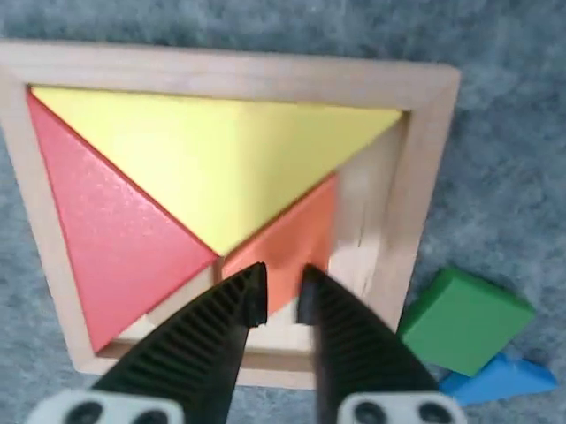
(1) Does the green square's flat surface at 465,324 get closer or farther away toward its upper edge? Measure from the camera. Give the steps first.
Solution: Normal (right, down, forward): [-0.08, 0.46, -0.88]
Result: Closer
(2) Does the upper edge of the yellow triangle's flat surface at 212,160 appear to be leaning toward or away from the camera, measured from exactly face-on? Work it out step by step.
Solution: Normal (right, down, forward): [-0.04, 0.47, -0.88]
Result: Toward
